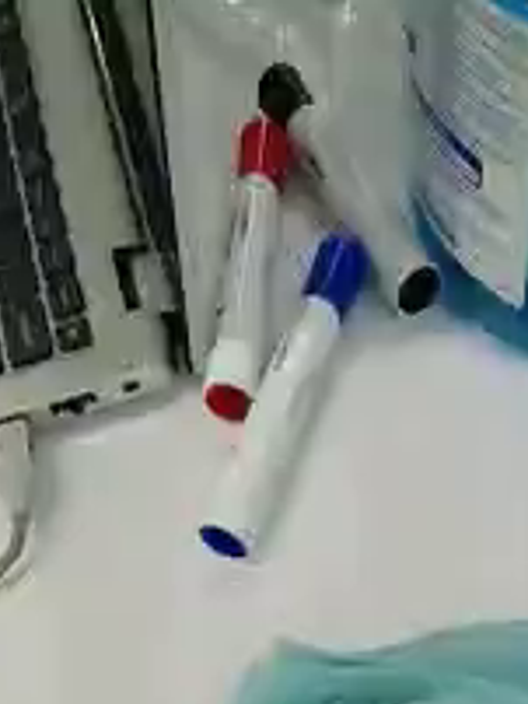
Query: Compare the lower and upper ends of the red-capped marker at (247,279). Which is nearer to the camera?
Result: Lower.
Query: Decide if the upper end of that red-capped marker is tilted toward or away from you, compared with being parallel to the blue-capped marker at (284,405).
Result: Away.
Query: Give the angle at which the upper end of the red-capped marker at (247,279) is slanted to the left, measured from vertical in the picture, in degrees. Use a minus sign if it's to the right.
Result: -7
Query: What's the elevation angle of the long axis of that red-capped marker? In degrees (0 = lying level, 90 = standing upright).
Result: 0°.
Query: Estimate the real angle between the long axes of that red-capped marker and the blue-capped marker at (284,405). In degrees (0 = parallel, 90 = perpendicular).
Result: 16°.
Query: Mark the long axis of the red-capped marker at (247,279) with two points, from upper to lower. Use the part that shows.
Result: (267,117) and (230,420)
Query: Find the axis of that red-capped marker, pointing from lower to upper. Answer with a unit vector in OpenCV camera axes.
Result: x=0.11, y=-0.69, z=0.72
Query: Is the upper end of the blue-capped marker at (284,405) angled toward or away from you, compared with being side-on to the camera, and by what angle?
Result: Away by 36°.
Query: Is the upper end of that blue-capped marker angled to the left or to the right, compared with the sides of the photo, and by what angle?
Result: Right by 23°.
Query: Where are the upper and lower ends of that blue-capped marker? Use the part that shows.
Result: (355,236) and (222,553)
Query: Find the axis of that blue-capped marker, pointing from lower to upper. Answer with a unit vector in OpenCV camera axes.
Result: x=0.37, y=-0.71, z=0.60
